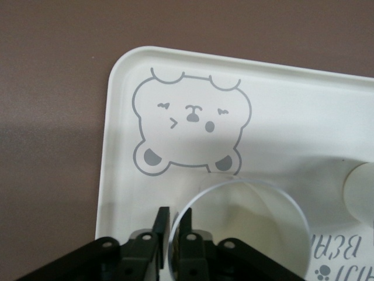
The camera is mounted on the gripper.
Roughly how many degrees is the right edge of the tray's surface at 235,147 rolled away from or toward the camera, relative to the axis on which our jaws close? 8° away from the camera.
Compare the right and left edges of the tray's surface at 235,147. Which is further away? The right edge.
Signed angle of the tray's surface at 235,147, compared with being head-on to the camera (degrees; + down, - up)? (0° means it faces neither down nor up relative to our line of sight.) 3
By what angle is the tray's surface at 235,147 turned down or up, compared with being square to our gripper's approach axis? 3° up.
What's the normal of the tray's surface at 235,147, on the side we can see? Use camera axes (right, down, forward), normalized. x=0.12, y=0.02, z=-0.99
